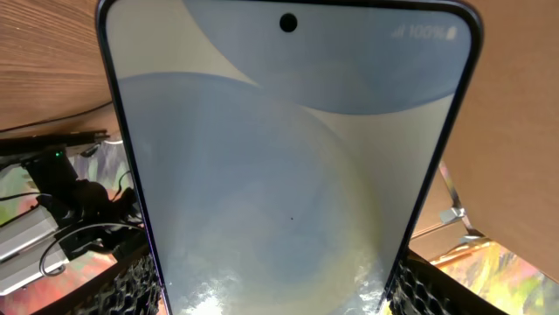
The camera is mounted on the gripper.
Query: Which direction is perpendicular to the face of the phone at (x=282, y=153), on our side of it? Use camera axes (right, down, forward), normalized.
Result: [-0.02, 0.43, -0.90]
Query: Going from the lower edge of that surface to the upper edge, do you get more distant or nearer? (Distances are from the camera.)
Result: Nearer.
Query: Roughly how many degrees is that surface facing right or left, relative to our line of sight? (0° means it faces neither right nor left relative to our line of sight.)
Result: Left by 1°.
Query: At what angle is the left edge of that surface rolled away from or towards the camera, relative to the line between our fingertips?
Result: Away by 1°.
